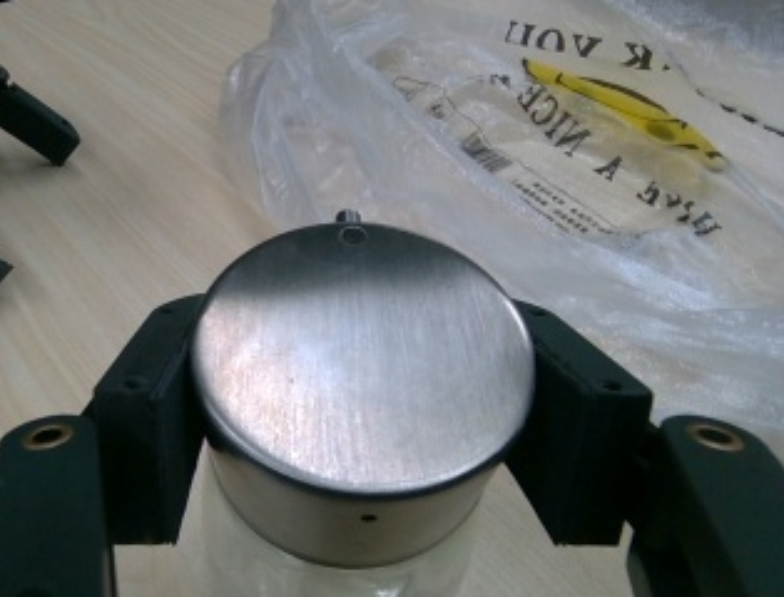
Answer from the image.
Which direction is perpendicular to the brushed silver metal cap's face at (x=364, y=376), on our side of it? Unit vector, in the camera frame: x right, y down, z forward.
x=0.16, y=-0.64, z=-0.75
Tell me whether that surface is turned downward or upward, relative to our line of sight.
Upward.
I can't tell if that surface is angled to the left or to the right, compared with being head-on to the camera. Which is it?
To the right.
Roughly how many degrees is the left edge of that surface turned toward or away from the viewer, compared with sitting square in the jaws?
1 deg toward the viewer.
